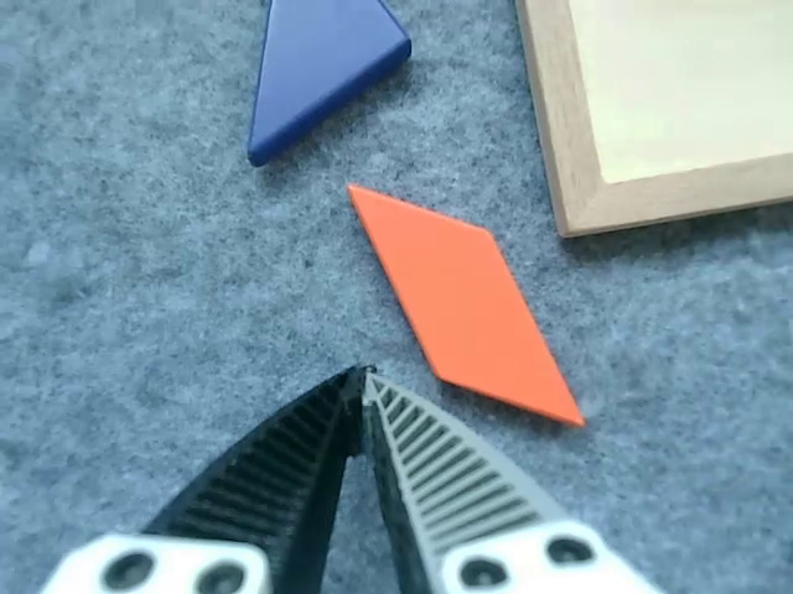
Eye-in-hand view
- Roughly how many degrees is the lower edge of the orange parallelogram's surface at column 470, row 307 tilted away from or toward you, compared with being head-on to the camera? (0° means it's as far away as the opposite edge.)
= 2 degrees toward
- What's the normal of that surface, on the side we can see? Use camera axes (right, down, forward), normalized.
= (-0.03, -0.05, -1.00)
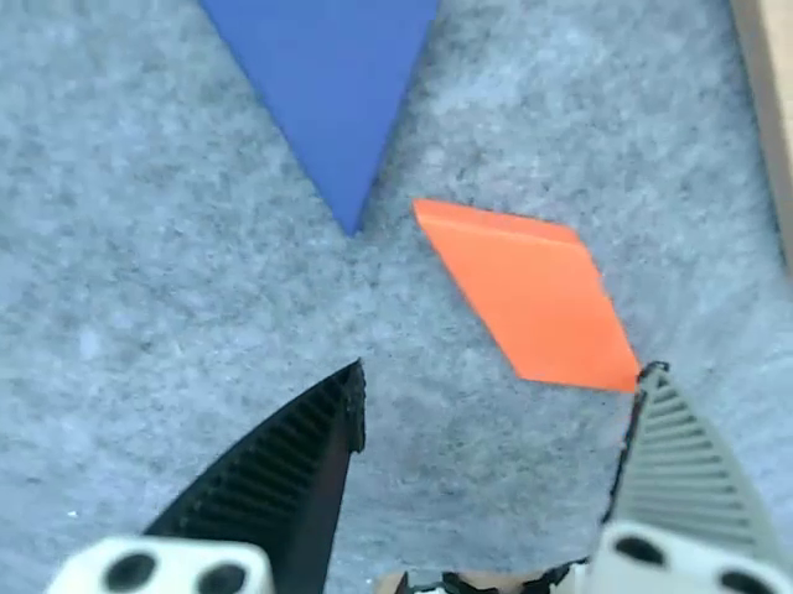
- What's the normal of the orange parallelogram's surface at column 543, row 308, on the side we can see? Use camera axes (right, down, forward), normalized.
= (0.05, 0.56, -0.83)
